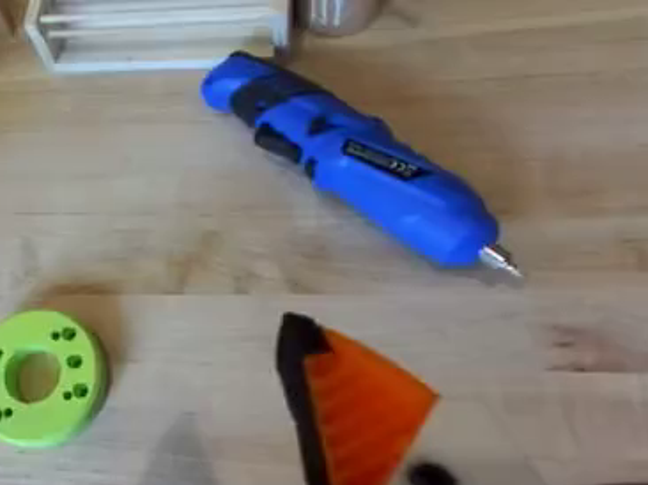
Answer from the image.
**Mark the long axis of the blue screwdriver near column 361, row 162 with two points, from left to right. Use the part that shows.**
column 216, row 60 and column 520, row 274

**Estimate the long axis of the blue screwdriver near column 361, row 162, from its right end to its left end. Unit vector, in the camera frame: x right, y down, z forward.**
x=-0.73, y=-0.62, z=0.28

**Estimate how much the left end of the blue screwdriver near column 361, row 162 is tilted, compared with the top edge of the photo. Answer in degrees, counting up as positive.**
35

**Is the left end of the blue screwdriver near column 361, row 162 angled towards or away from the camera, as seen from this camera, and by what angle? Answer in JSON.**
{"direction": "away", "degrees": 19}

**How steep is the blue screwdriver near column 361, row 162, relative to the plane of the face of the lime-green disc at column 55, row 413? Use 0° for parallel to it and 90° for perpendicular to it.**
0°

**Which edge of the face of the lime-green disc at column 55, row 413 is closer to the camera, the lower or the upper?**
lower

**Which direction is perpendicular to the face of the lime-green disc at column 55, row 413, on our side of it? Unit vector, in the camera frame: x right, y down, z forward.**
x=0.05, y=-0.45, z=-0.89

